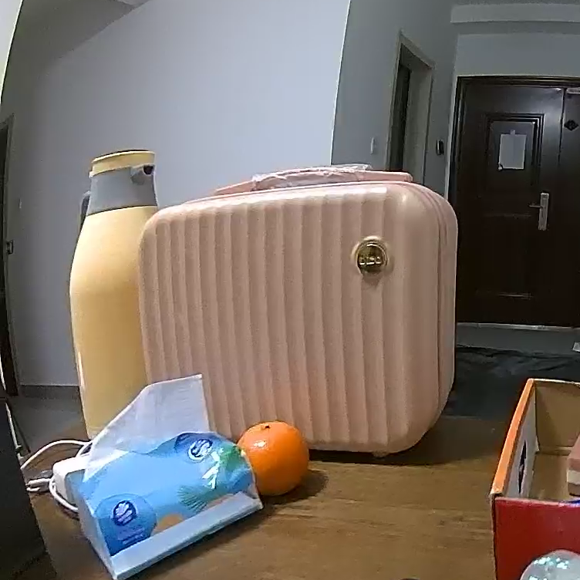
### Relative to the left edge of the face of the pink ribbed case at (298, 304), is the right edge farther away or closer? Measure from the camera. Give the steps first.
Normal (right, down, forward): x=-0.43, y=0.13, z=-0.89
Result: Closer

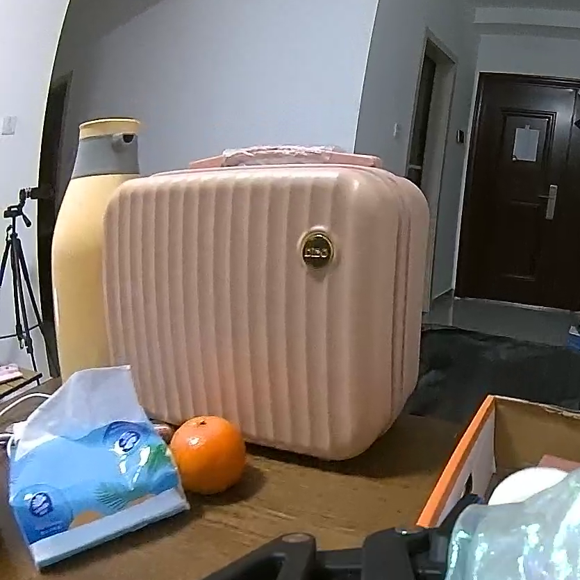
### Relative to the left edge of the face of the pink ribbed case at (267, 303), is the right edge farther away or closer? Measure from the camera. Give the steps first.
Normal (right, down, forward): x=-0.50, y=0.16, z=-0.85
Result: Closer

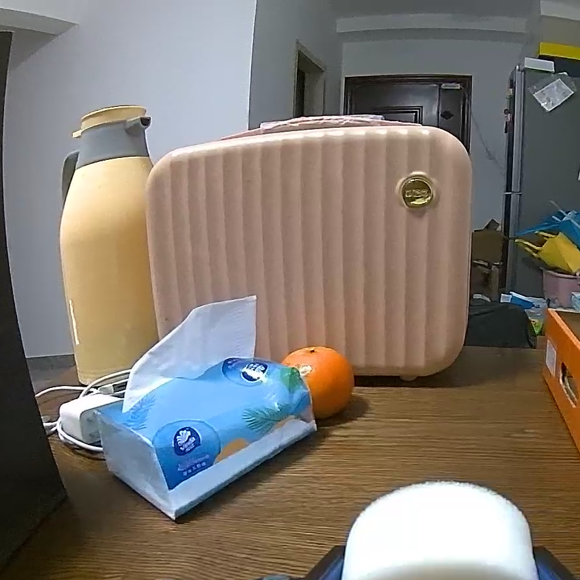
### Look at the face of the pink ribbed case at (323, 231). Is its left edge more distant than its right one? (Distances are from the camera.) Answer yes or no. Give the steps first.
Normal (right, down, forward): x=-0.25, y=0.19, z=-0.95
Result: Yes

